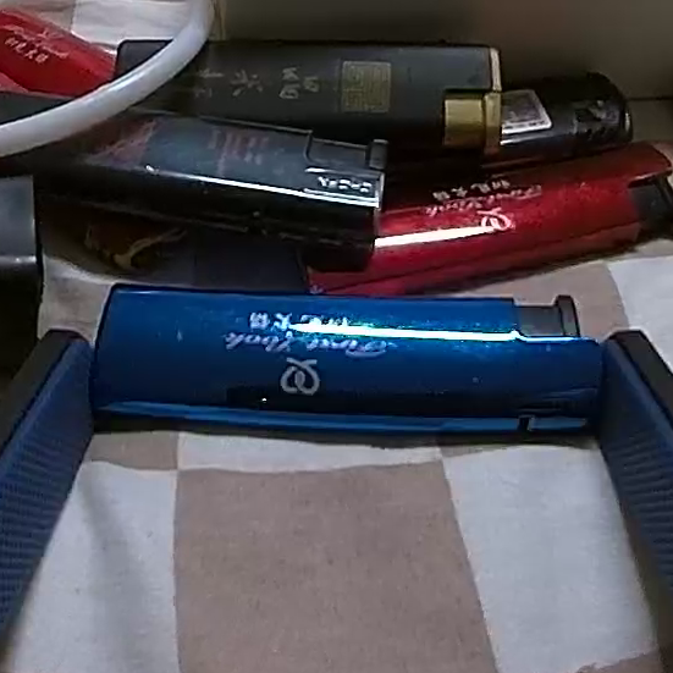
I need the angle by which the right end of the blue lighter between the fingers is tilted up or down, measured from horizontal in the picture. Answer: down by 1 deg
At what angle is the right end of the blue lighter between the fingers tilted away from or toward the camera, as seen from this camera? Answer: away by 1 deg
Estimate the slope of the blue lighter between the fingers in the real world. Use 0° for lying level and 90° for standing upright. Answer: 4 deg
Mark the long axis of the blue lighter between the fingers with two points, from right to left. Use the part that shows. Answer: (601, 362) and (93, 354)
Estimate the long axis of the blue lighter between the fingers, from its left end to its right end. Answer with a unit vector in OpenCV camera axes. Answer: (1.00, 0.02, 0.00)
